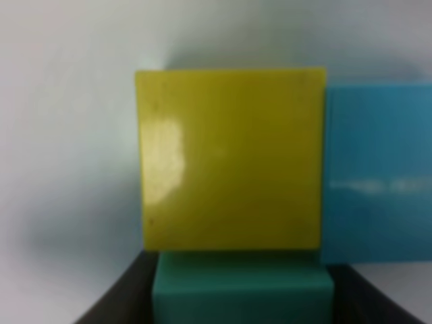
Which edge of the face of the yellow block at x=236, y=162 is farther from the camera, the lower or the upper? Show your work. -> Normal (right, down, forward): [-0.01, 0.17, -0.99]
Result: Lower.
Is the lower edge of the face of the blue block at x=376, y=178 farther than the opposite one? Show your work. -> Normal (right, down, forward): [-0.02, 0.17, -0.98]
Result: Yes.
